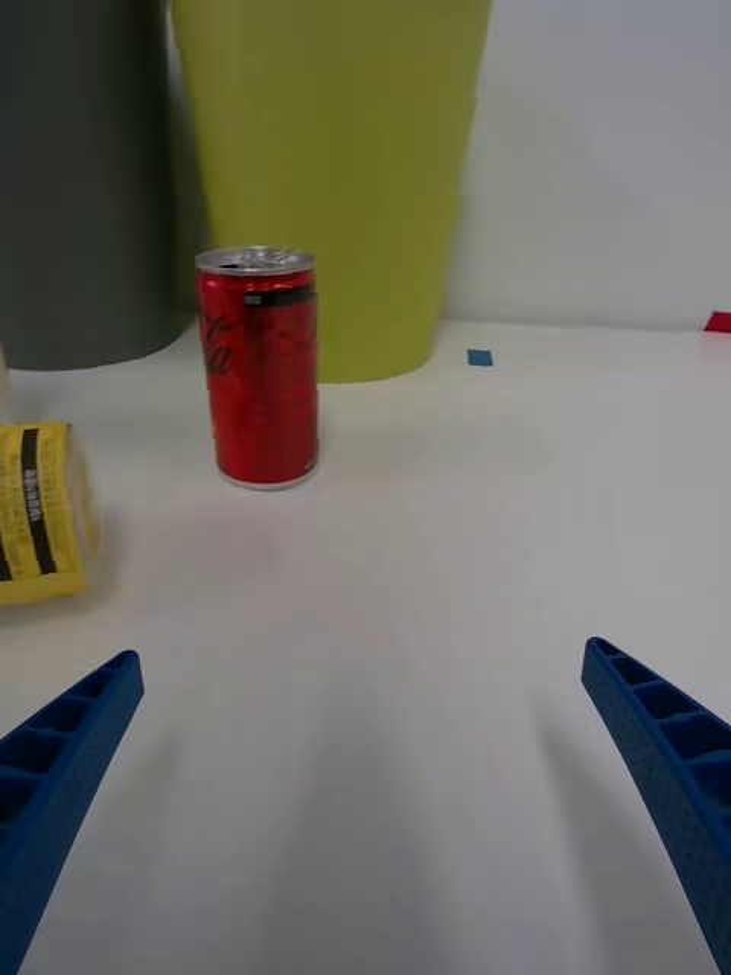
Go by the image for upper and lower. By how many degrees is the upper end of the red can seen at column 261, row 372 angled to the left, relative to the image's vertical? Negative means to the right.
3
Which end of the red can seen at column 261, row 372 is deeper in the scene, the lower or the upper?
the lower end
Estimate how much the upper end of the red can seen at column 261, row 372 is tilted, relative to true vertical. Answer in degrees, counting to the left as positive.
-1
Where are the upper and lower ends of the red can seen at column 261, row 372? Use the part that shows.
column 255, row 247 and column 268, row 489
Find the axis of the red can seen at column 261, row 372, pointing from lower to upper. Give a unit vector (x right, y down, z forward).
[0.04, -0.84, -0.55]
